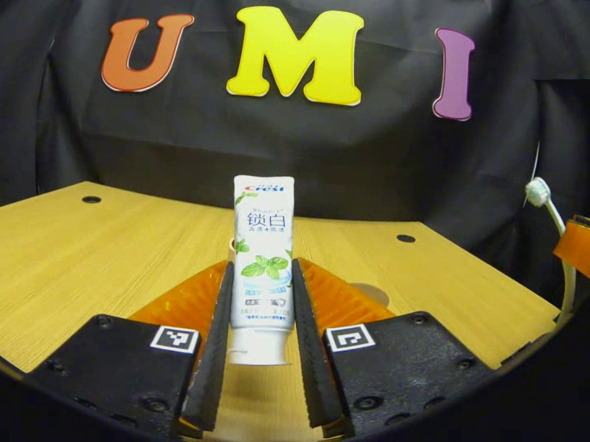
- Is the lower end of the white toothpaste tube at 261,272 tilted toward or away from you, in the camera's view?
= toward
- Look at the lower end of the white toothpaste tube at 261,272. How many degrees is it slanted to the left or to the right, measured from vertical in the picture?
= left by 2 degrees
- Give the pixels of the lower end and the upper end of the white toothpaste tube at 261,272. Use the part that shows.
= 258,365 and 264,176
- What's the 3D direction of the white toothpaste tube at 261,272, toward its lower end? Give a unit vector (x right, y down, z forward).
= [0.04, 0.93, -0.37]
